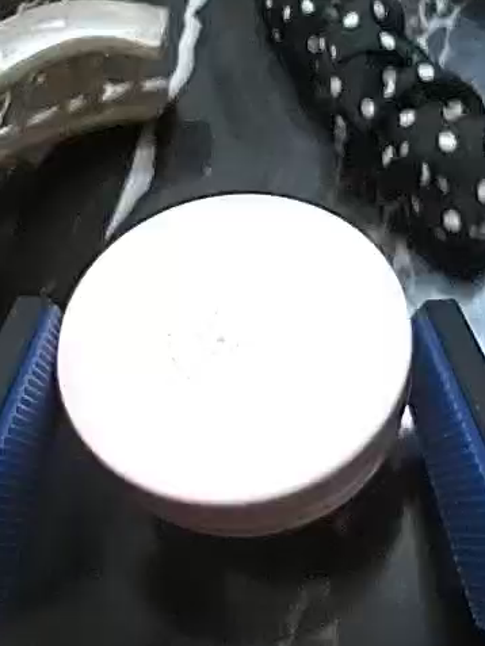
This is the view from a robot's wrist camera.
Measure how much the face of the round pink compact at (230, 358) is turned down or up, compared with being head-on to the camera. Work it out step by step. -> Normal (right, down, forward): x=-0.09, y=-0.46, z=-0.89
Result: 25° up
